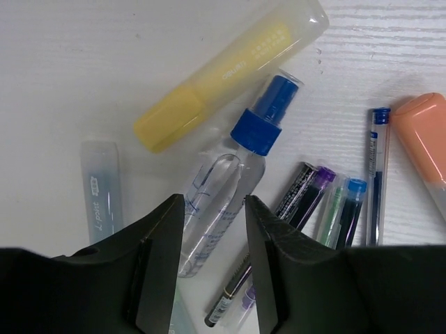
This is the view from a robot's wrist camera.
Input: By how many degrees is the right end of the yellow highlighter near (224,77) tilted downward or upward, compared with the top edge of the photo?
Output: upward by 38°
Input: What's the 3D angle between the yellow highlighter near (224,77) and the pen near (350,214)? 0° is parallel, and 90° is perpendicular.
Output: 49°
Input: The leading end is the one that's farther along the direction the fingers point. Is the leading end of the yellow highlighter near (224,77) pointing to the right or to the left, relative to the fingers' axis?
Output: to the right
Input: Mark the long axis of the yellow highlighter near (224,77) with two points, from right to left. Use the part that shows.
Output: (319,3) and (141,141)
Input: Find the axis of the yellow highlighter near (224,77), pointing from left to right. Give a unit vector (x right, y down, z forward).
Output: [0.80, -0.58, -0.13]
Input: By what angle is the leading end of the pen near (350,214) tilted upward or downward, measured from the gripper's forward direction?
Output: upward by 54°
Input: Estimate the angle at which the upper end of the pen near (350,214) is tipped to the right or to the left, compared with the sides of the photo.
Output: to the right by 13°
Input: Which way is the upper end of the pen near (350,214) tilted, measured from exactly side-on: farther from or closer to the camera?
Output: closer to the camera
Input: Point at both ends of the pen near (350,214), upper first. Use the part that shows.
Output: (358,179) and (342,250)
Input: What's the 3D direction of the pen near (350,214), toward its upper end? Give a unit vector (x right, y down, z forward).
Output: [0.08, -0.97, -0.25]
